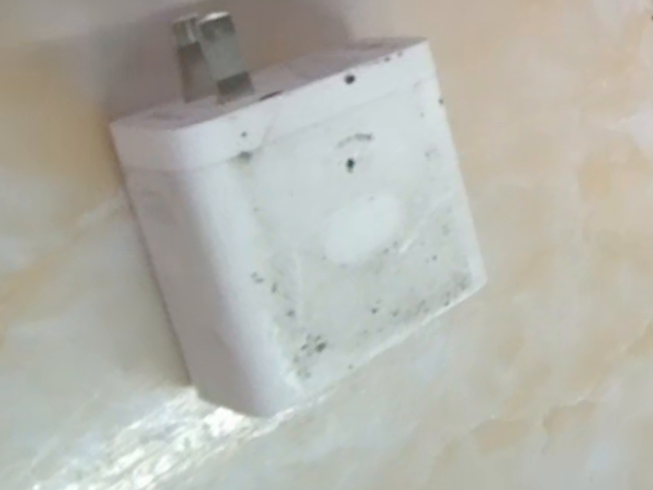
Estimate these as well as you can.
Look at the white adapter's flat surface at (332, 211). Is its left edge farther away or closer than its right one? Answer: closer
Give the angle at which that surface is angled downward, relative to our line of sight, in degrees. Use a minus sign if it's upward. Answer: 7
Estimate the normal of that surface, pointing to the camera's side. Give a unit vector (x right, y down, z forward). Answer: [0.50, 0.13, -0.86]
